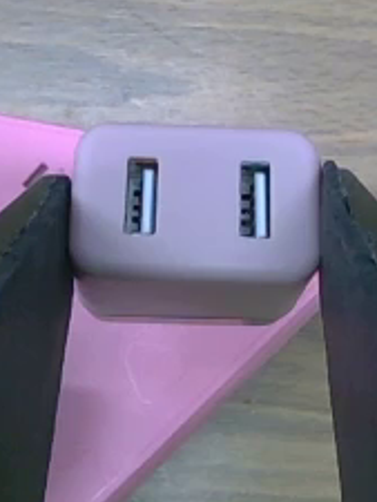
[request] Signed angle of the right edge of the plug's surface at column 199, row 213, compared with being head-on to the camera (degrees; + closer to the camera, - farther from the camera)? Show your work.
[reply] Normal (right, down, forward): x=-0.01, y=-0.15, z=-0.99
Result: 0
